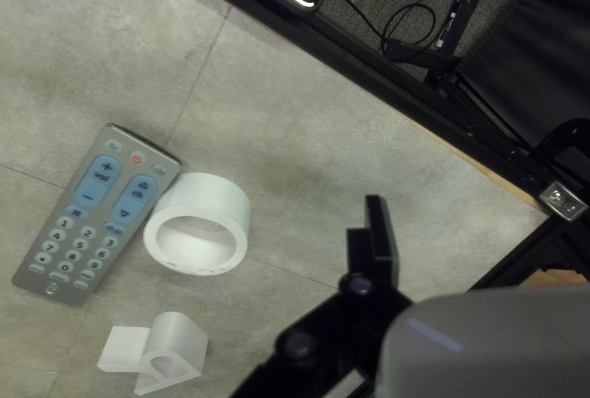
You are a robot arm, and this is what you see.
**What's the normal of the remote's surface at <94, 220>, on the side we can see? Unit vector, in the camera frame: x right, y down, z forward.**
(0.05, 0.54, -0.84)

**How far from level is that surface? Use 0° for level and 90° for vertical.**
4°

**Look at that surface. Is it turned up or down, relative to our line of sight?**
down

